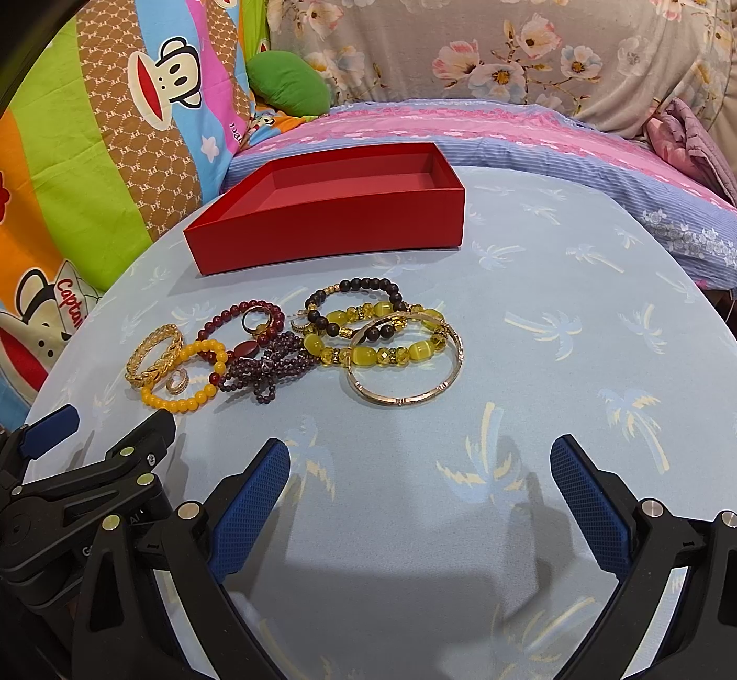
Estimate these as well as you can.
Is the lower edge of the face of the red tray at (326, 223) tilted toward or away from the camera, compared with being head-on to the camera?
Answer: Away from the camera.
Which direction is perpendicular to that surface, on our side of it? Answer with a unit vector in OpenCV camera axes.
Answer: (-0.04, 0.73, -0.68)
